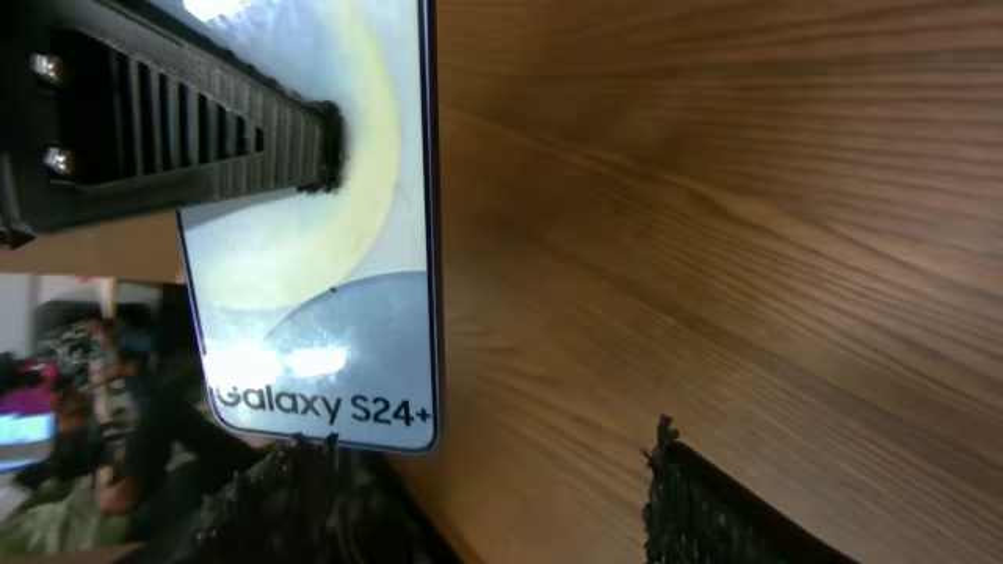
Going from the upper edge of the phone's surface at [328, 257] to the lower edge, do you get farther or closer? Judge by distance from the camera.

farther

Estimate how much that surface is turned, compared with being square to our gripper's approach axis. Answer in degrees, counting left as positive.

9

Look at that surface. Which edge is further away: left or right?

the left edge

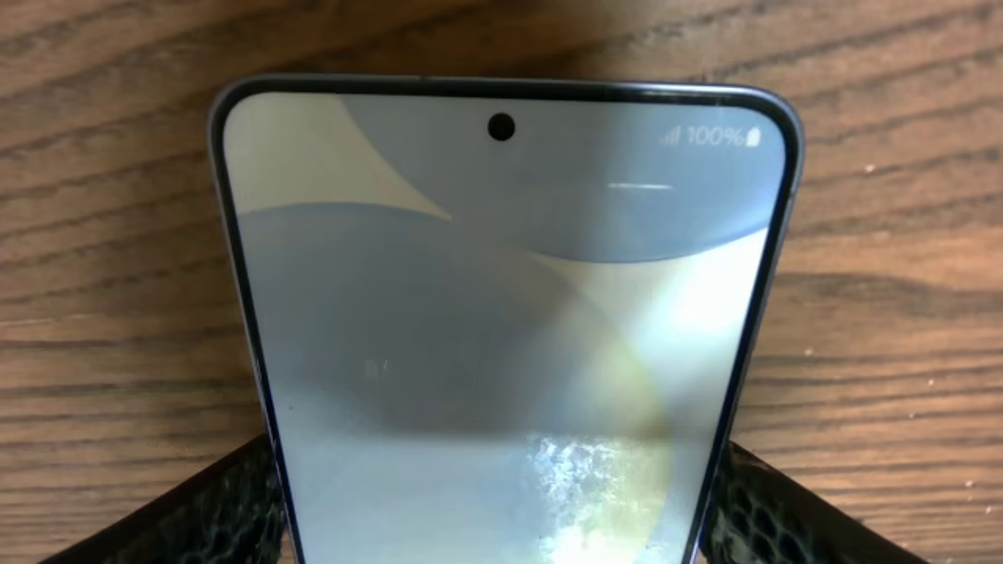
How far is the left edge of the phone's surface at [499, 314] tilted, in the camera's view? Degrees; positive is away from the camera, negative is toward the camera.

1

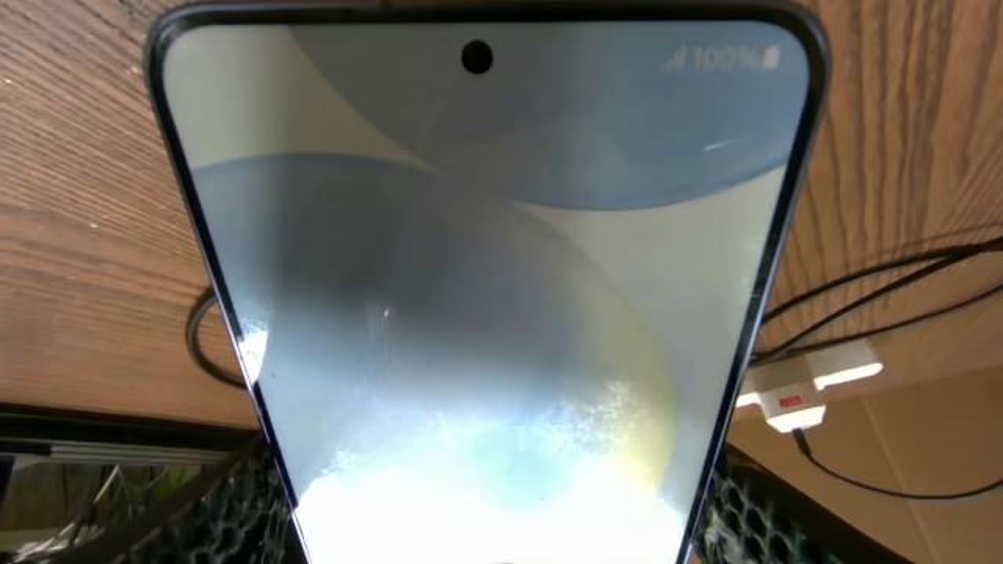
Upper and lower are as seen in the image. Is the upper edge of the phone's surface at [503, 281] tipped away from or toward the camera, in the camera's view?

toward the camera

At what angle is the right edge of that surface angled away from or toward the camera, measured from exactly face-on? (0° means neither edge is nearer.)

toward the camera by 2°

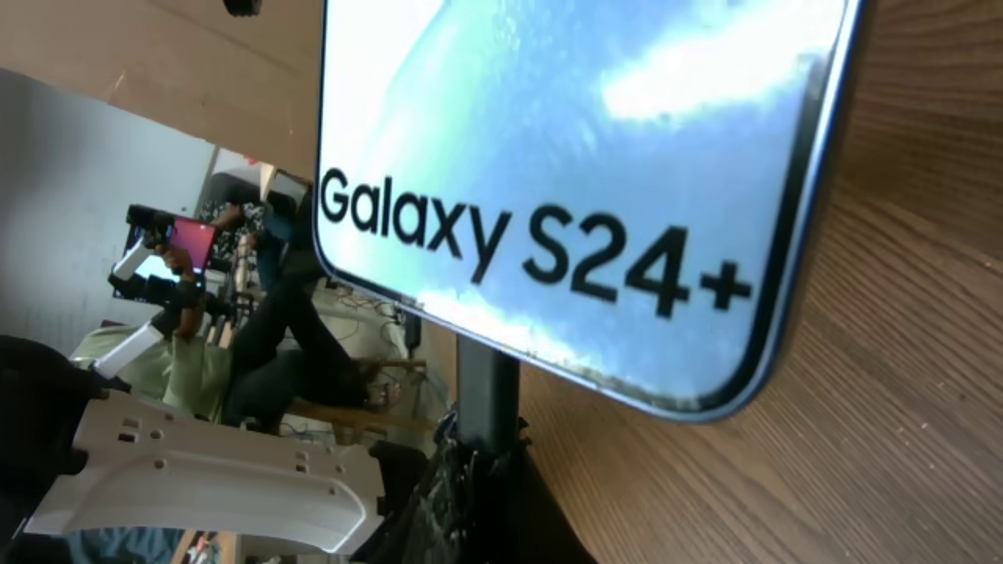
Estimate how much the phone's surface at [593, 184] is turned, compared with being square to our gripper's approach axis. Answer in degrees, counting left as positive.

37

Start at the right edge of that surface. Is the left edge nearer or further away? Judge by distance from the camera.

further away

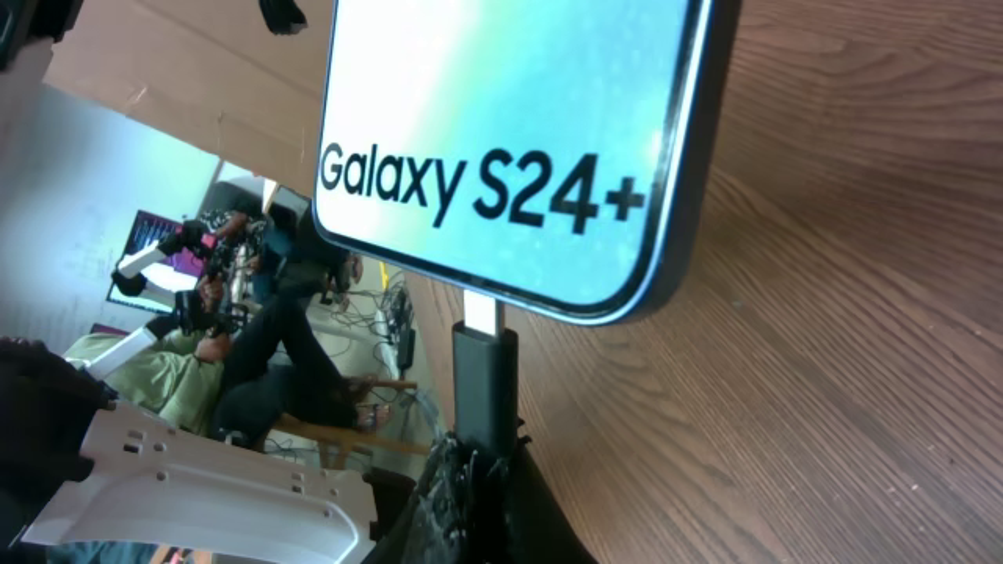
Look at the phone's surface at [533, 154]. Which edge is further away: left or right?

the left edge

